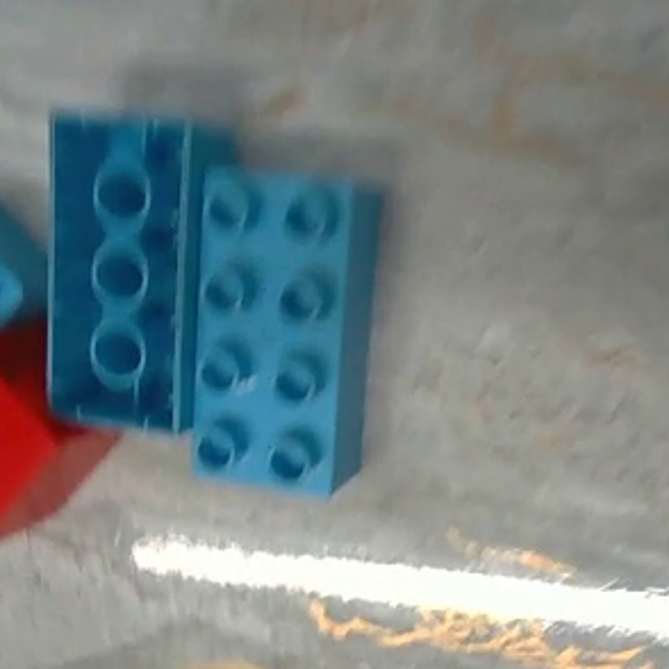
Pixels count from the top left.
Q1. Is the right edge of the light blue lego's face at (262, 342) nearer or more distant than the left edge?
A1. nearer

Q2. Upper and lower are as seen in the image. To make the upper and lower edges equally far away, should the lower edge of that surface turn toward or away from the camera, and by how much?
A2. turn it 7 degrees toward the camera

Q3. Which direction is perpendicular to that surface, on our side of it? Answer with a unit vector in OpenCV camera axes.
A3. (-0.29, 0.10, -0.95)

